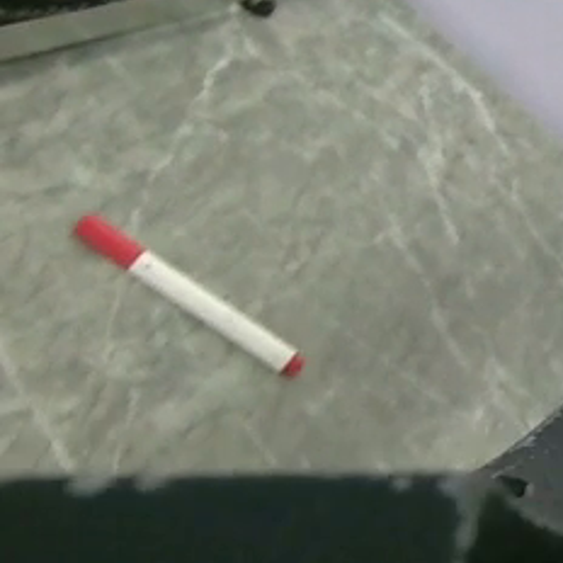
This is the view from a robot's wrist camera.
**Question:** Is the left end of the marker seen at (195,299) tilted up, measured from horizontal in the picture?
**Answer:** Yes.

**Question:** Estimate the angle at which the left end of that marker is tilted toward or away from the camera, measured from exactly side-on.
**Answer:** Away by 4 degrees.

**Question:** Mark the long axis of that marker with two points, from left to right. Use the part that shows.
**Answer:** (79,221) and (301,370)

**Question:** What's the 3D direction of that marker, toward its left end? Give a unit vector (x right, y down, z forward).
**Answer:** (-0.79, -0.62, 0.02)

